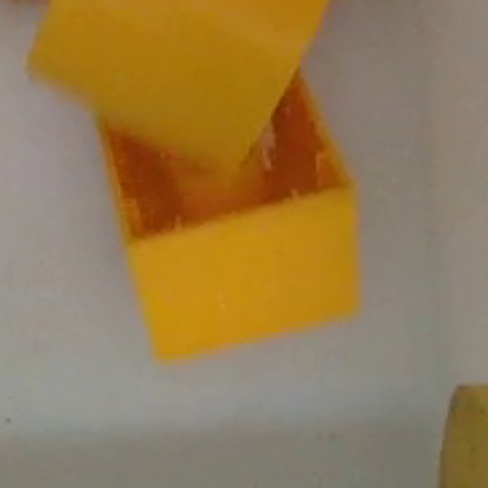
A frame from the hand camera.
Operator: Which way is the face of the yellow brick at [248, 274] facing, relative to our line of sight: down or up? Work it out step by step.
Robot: Normal (right, down, forward): x=0.07, y=0.29, z=-0.95
Result: down
